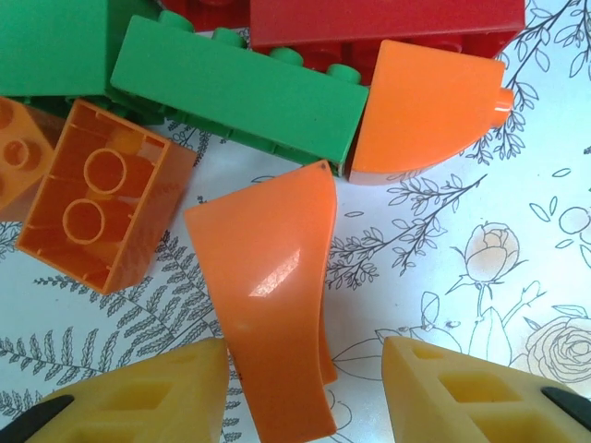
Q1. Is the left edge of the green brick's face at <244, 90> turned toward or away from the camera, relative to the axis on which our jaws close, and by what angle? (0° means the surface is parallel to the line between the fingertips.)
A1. Away by 6 degrees

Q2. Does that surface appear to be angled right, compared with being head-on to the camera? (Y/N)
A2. N

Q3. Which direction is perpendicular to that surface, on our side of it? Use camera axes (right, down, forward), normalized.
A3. (-0.12, 0.02, -0.99)

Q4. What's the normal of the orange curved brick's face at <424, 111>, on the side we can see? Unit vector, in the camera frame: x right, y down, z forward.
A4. (-0.10, 0.05, -0.99)

